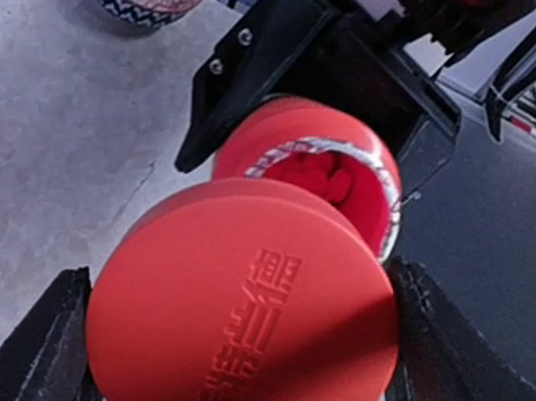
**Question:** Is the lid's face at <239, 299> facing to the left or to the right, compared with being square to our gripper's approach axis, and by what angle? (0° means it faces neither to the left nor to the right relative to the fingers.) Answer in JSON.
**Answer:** {"direction": "left", "degrees": 1}

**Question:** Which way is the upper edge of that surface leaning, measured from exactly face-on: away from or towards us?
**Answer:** towards

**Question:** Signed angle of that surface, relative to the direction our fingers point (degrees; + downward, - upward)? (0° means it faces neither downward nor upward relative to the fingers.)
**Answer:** -33

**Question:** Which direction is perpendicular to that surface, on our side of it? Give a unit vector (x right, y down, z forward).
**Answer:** [0.04, 0.21, -0.98]

